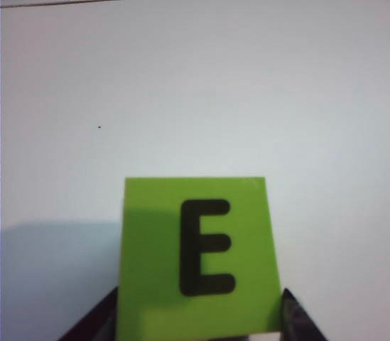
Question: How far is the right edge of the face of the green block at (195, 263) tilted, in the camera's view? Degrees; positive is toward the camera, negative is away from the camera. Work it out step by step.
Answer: Normal (right, down, forward): [0.08, -0.42, -0.90]
Result: -4

